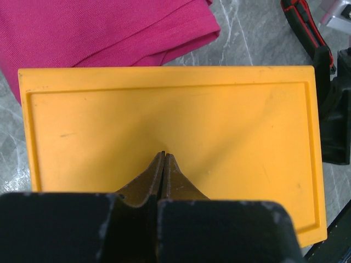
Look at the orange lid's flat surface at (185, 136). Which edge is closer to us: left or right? the left edge
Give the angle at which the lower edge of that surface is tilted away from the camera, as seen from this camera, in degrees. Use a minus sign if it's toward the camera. 3
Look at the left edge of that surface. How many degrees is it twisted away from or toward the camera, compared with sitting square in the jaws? 17° toward the camera
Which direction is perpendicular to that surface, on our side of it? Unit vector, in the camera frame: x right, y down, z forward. [0.29, 0.03, -0.96]
